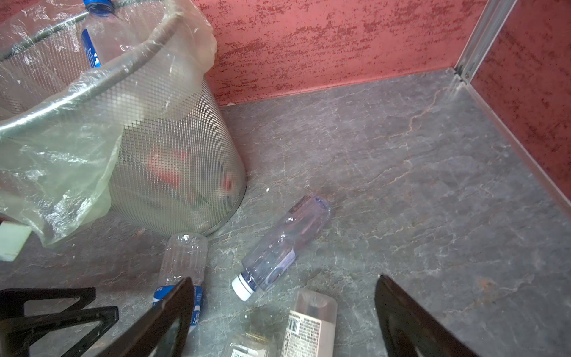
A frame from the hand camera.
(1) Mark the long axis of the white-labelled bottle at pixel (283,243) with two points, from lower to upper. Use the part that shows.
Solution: (238,295) and (324,197)
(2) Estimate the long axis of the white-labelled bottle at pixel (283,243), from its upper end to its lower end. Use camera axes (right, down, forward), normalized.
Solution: x=-0.70, y=0.67, z=-0.27
